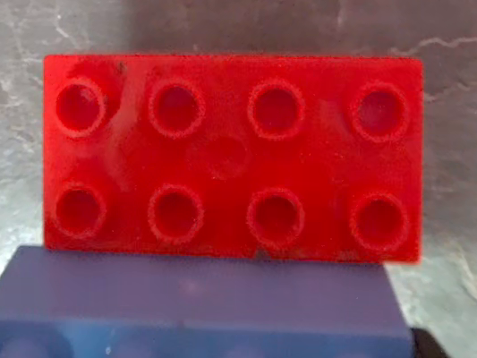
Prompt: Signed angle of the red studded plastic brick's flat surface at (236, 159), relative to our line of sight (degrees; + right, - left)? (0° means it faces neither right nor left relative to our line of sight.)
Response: -2

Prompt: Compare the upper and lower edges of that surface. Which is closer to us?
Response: upper

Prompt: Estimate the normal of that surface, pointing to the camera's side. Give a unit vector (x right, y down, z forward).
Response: [-0.03, 0.24, -0.97]

